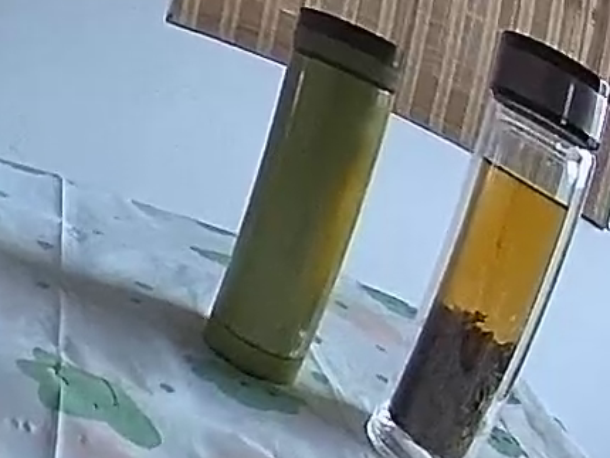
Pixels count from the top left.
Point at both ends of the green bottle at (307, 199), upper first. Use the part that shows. (350, 22) and (248, 373)
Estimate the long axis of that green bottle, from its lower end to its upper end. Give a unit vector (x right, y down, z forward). (0.35, -0.92, -0.15)
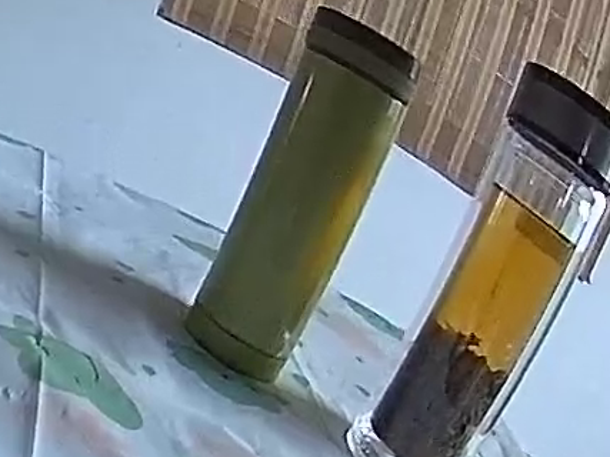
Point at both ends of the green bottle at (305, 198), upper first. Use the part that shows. (368, 26) and (227, 366)
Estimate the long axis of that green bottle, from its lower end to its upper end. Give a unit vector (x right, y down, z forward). (0.45, -0.88, -0.11)
